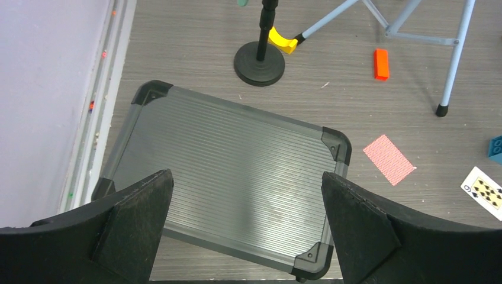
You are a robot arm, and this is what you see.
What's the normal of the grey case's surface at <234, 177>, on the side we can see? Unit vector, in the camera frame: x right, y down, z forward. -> [0.04, -0.26, -0.97]
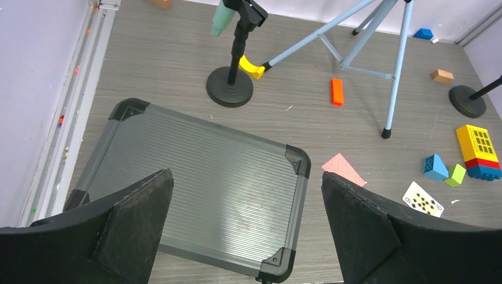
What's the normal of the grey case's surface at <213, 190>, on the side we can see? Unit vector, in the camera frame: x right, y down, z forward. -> [0.17, -0.33, -0.93]
